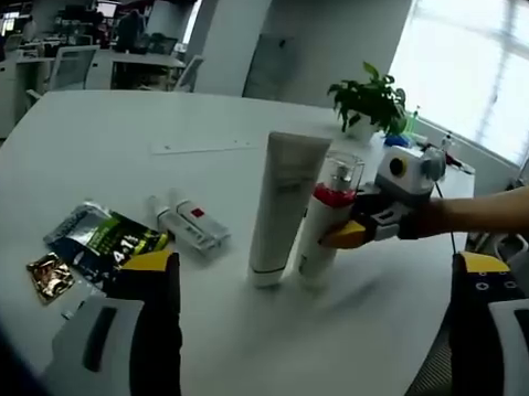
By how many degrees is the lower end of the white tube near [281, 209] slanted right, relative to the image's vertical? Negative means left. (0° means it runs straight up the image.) -16
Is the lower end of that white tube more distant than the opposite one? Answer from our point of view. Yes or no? yes
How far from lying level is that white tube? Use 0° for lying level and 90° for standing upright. 88 degrees
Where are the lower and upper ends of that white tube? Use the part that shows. [259, 287] and [303, 131]
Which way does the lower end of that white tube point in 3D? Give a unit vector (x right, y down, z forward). x=-0.20, y=0.83, z=0.52
